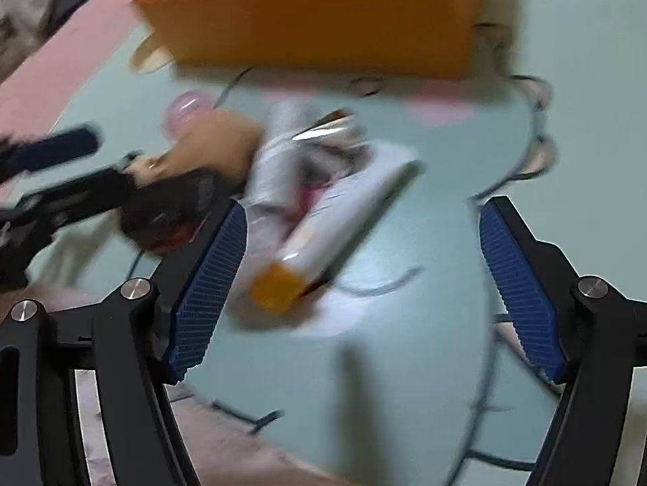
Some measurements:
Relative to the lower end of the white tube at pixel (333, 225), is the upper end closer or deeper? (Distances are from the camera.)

Deeper.

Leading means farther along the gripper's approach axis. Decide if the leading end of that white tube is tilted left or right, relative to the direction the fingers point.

Right.

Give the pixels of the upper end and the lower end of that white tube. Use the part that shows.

(405, 143) and (259, 304)

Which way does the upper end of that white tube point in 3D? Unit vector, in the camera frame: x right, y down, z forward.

[0.64, -0.72, 0.26]

